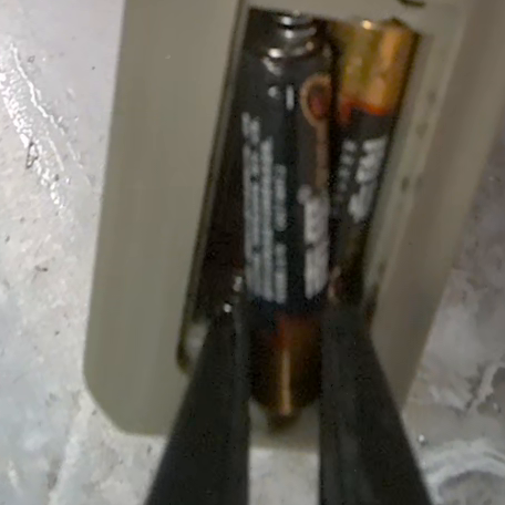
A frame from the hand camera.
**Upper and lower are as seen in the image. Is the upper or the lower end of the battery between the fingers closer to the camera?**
The upper end.

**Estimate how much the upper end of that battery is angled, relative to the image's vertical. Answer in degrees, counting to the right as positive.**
0

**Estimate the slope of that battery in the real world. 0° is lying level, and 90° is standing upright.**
22°.

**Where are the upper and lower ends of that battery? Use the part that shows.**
(283, 14) and (284, 419)

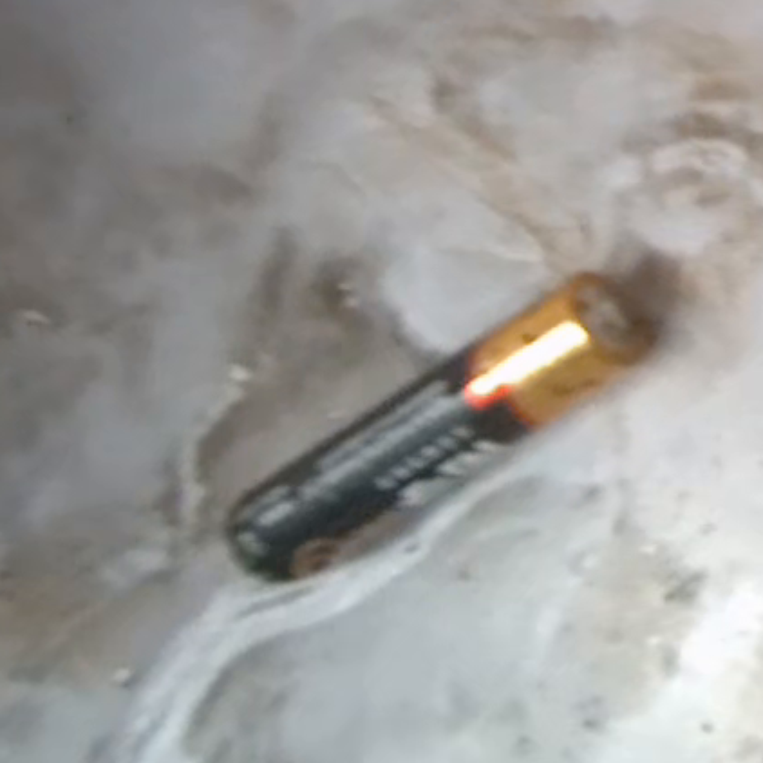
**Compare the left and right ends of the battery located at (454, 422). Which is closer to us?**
The right end.

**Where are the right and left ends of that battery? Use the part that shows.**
(635, 301) and (240, 564)

